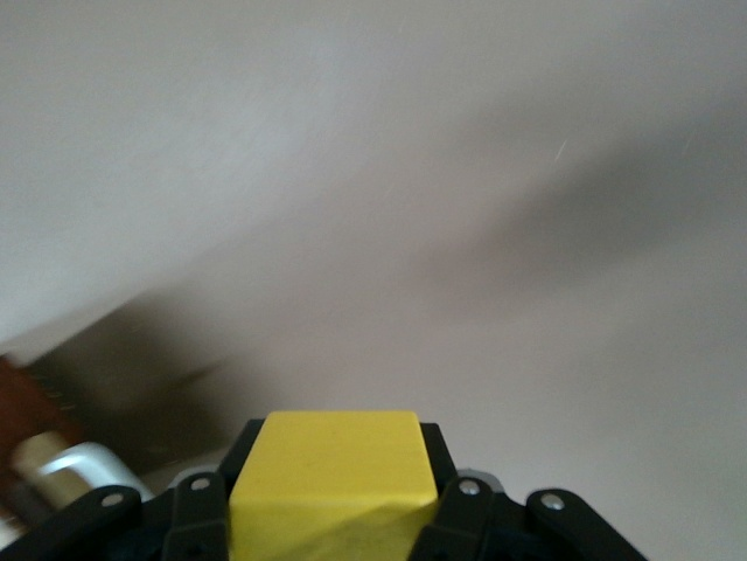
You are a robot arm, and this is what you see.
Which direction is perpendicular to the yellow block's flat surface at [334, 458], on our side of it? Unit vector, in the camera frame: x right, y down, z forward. [0.03, -0.98, -0.20]
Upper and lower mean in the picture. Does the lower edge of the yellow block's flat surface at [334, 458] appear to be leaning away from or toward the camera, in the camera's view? Toward.
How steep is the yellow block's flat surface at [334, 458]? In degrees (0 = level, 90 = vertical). 79 deg.
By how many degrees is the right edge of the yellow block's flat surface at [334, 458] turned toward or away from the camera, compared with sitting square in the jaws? 2 deg away.
